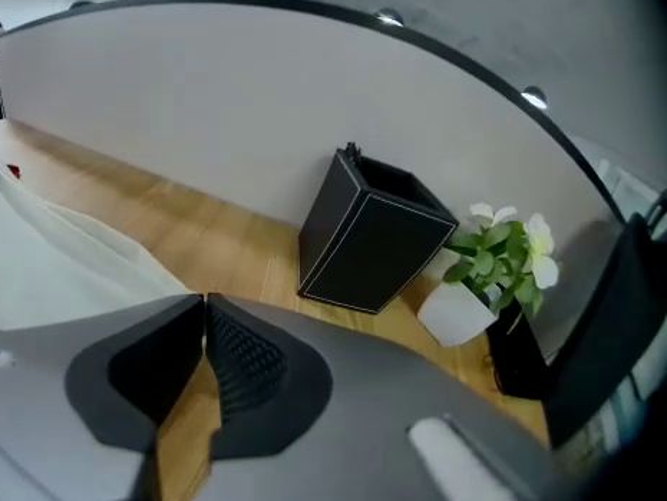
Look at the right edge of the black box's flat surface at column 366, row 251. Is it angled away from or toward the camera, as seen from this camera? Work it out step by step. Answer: Normal (right, down, forward): x=0.10, y=0.67, z=-0.73
Result: Away
